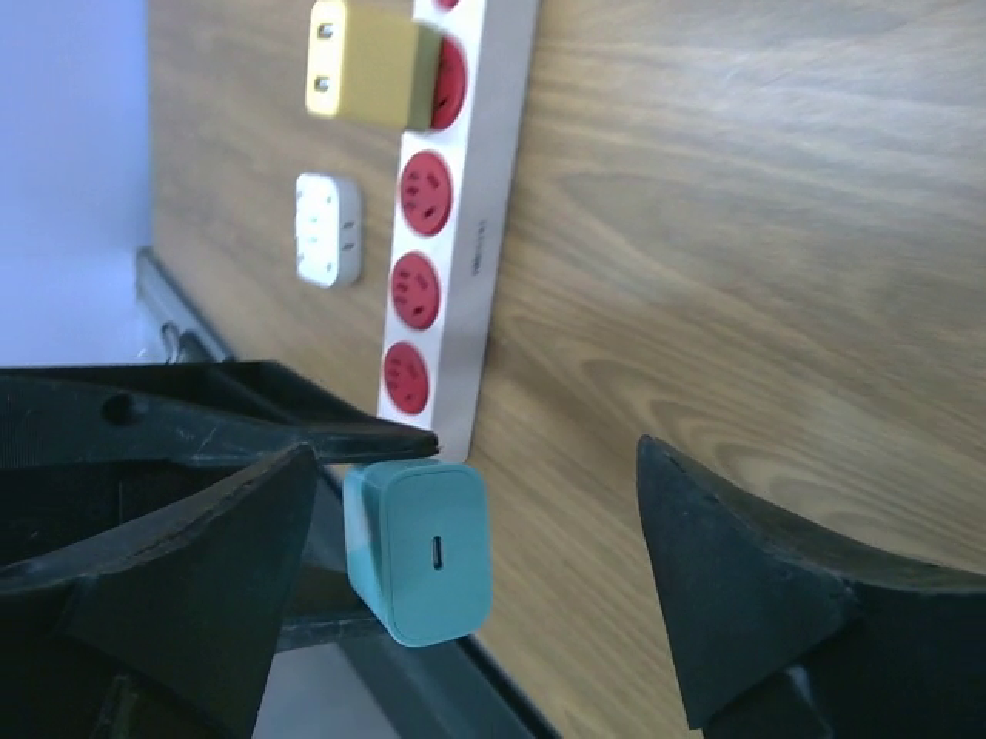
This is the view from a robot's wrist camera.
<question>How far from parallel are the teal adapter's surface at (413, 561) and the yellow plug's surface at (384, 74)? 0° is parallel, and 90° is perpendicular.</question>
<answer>36°.</answer>
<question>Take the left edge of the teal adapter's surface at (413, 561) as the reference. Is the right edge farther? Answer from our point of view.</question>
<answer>Yes.</answer>
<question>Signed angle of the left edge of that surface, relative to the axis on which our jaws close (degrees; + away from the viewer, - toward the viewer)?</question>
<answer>-20</answer>
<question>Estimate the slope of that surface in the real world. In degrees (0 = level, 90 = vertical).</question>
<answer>69°.</answer>
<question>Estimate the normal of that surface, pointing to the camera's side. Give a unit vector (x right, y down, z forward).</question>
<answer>(0.34, -0.07, -0.94)</answer>
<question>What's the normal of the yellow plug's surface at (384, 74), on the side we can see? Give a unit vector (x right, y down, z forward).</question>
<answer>(0.63, 0.40, -0.67)</answer>
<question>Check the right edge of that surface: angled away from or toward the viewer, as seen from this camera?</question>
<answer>Away.</answer>
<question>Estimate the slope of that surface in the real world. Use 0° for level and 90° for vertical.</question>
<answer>88°.</answer>
